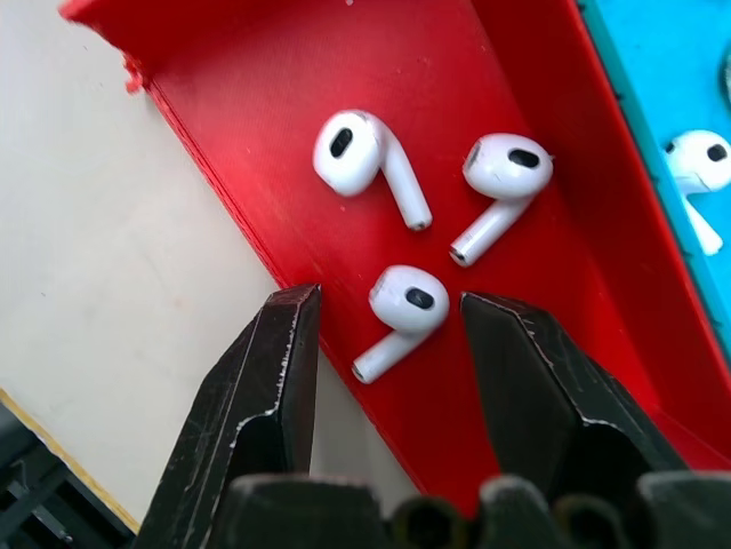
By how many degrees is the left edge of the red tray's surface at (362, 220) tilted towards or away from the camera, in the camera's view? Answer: Towards by 3 degrees.
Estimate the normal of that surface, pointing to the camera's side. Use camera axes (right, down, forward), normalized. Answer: (0.05, 0.21, -0.98)
